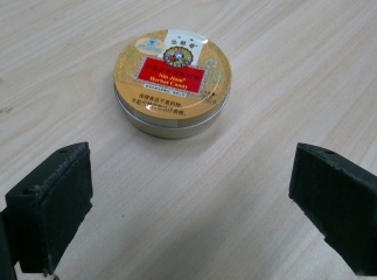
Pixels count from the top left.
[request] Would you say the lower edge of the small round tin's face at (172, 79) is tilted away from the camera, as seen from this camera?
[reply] No.
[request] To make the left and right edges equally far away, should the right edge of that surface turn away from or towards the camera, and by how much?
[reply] Turn it 2° towards the camera.
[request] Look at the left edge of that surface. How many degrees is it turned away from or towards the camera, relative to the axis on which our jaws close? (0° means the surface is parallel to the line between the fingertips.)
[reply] 1° towards.
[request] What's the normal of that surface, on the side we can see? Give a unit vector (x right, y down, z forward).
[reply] [0.08, -0.46, -0.89]
